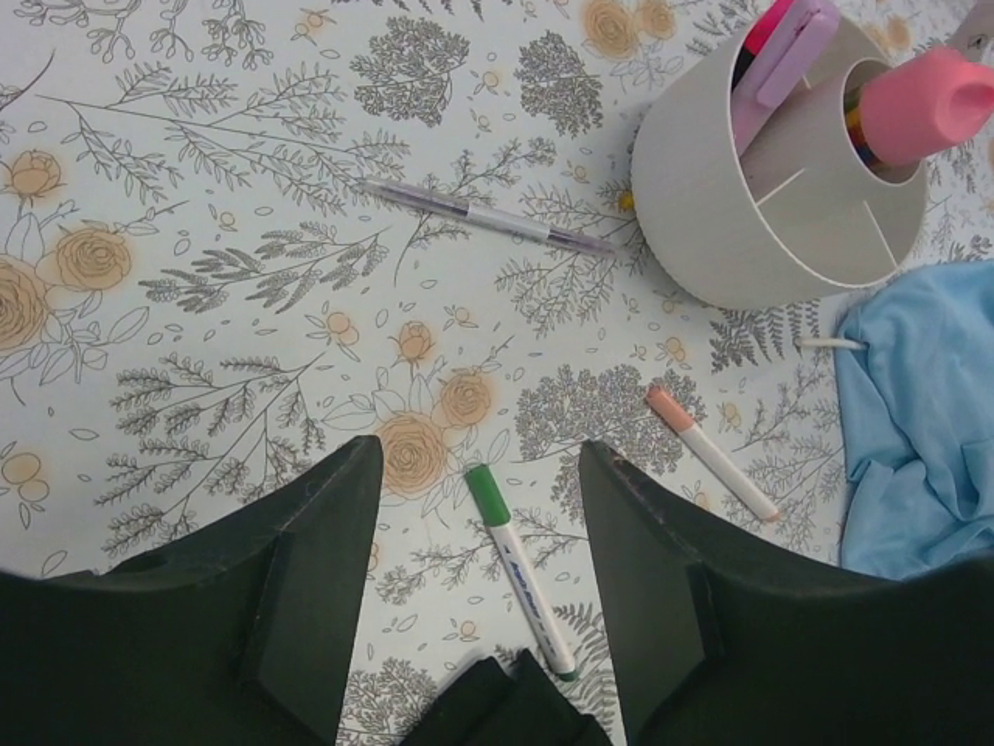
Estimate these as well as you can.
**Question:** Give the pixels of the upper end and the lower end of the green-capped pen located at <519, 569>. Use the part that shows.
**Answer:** <474, 467> and <569, 681>

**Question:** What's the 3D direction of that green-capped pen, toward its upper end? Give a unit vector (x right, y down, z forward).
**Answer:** x=-0.39, y=-0.91, z=-0.10

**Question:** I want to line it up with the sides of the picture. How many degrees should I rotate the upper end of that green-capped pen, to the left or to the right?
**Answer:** turn it 24 degrees to the right

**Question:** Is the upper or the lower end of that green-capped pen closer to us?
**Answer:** the upper end

